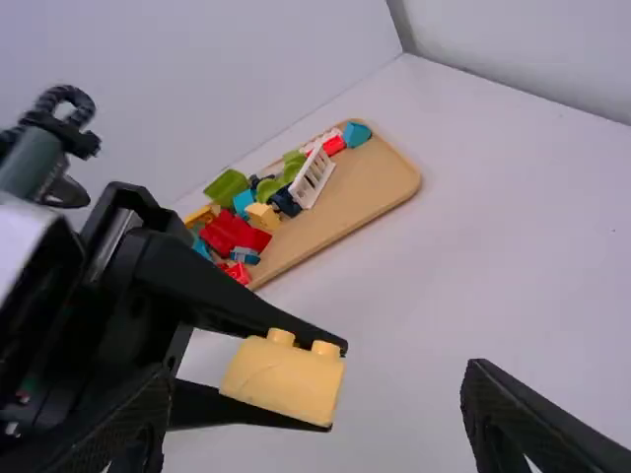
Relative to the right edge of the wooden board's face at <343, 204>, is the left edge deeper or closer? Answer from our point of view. Deeper
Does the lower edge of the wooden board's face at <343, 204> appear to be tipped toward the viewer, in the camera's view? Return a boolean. True
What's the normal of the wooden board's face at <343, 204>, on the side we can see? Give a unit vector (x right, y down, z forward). x=-0.45, y=-0.67, z=-0.59
